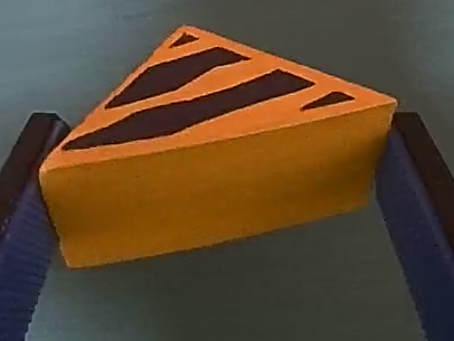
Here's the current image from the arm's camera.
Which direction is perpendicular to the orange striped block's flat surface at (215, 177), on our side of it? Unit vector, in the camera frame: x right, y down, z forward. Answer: (0.21, 0.68, -0.70)
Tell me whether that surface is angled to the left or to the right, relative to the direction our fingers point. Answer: Right
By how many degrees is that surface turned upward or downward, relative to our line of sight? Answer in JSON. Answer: {"direction": "down", "degrees": 45}
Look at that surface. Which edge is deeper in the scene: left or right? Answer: The right edge
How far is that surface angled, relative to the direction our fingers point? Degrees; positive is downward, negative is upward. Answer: 10
